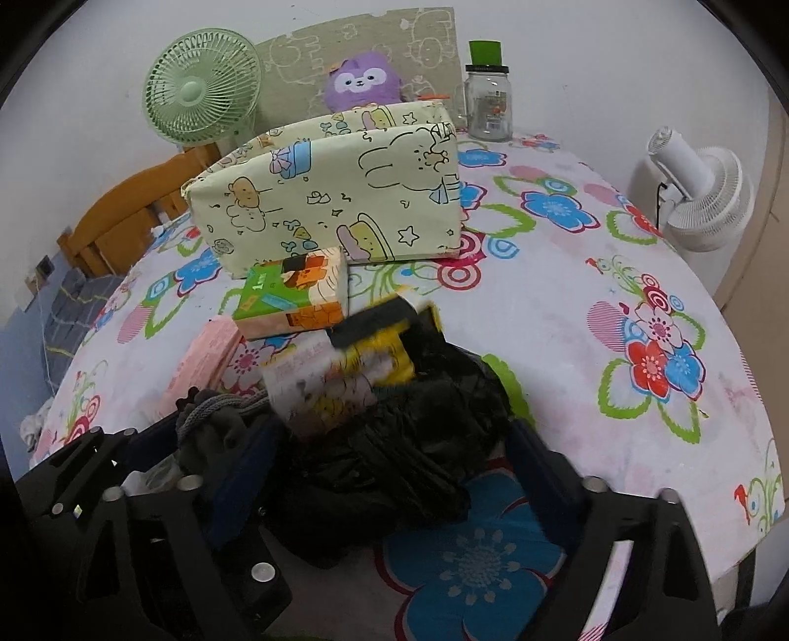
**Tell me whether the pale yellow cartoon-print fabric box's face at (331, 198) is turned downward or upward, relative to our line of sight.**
down

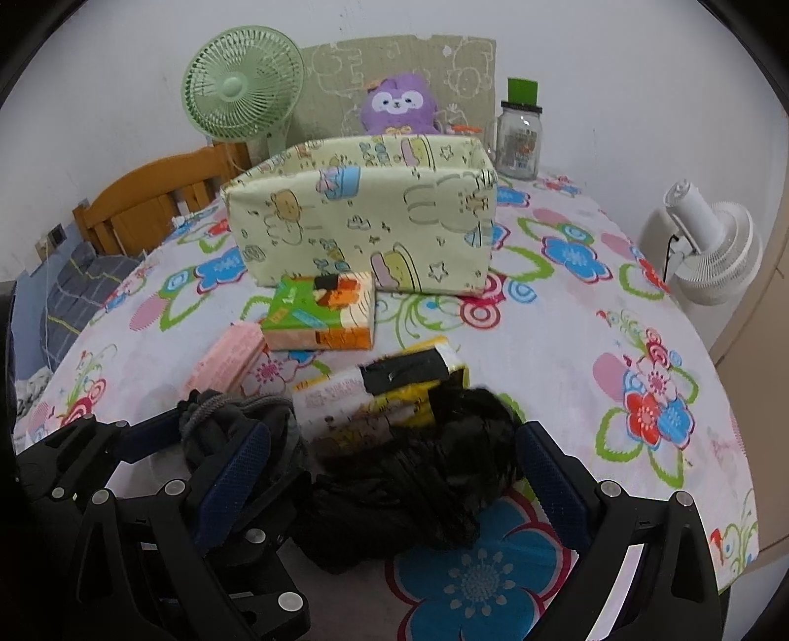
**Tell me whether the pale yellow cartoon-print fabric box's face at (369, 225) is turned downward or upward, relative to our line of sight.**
down

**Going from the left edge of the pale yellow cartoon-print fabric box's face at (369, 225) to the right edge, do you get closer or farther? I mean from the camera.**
closer

